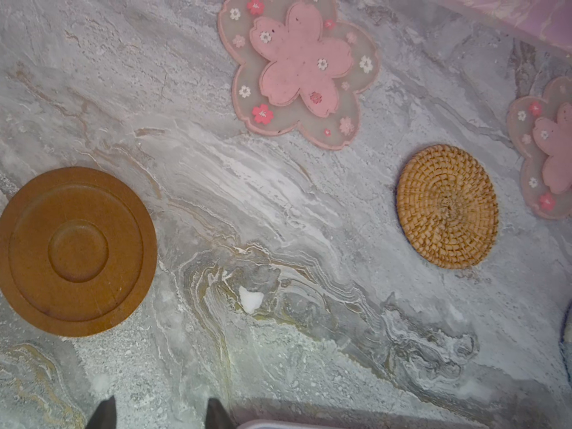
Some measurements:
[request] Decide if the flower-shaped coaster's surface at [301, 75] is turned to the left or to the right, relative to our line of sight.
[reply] Right.
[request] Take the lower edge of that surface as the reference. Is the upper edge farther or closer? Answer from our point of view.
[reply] Farther.
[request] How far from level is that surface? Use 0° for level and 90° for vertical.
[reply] 1°.
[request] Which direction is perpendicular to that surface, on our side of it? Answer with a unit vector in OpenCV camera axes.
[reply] x=0.54, y=-0.21, z=-0.81
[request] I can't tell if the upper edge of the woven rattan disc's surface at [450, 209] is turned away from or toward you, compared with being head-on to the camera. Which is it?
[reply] Away.
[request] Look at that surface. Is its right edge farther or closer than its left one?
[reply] Farther.
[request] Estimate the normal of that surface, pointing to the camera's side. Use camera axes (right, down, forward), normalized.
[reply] x=0.53, y=-0.20, z=-0.82
